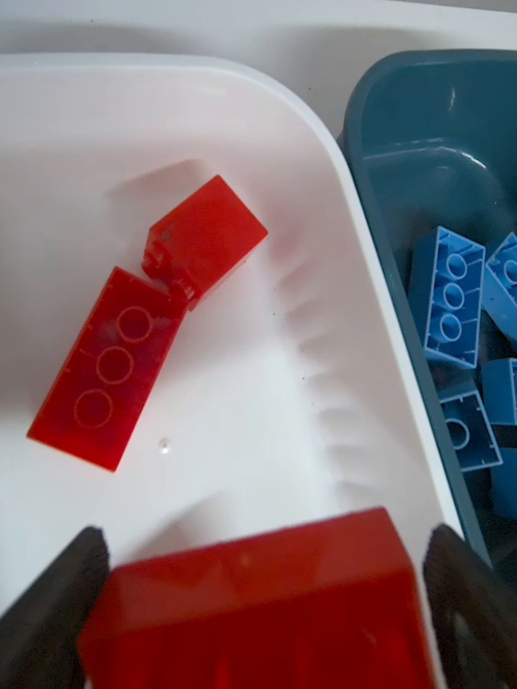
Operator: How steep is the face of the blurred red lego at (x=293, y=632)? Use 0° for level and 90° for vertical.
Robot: 24 degrees.
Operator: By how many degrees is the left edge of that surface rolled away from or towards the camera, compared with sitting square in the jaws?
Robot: 3 degrees towards.
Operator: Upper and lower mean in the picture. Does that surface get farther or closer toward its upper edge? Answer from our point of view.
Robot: Closer.
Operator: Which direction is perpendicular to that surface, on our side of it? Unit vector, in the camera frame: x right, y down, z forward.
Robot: x=0.06, y=0.17, z=-0.98
